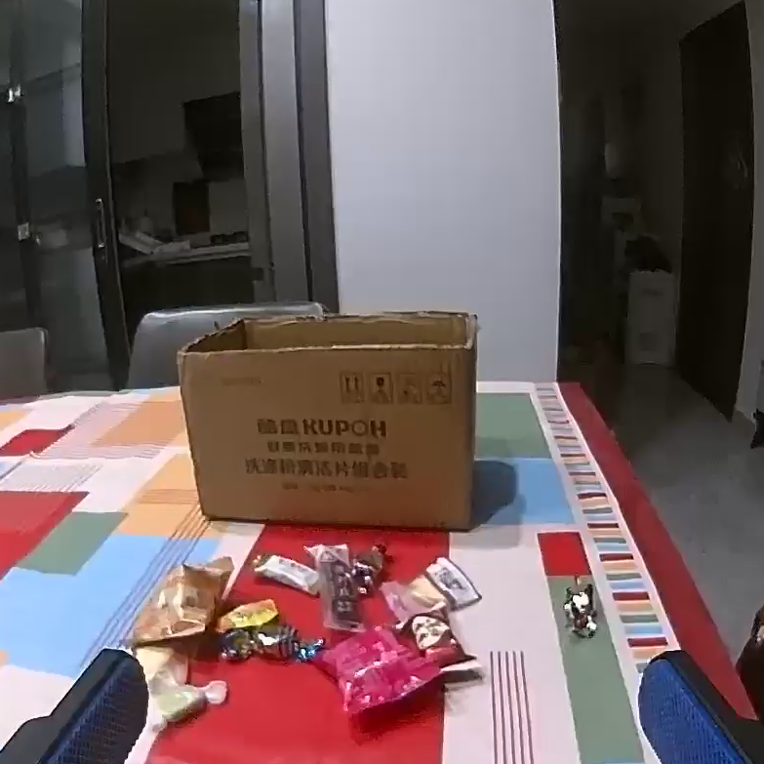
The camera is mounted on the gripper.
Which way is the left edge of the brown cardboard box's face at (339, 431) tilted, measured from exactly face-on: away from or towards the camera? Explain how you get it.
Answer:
Normal (right, down, forward): [-0.17, 0.31, -0.94]
Result: away from the camera
